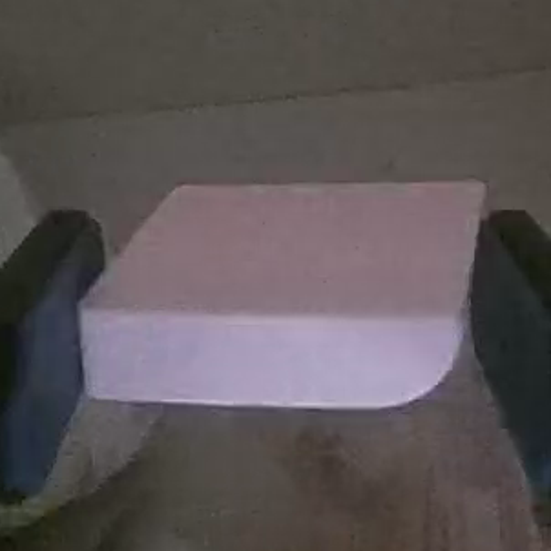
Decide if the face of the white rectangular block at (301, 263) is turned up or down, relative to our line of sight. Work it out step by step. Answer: Normal (right, down, forward): [-0.01, -0.86, -0.51]
Result: Up.
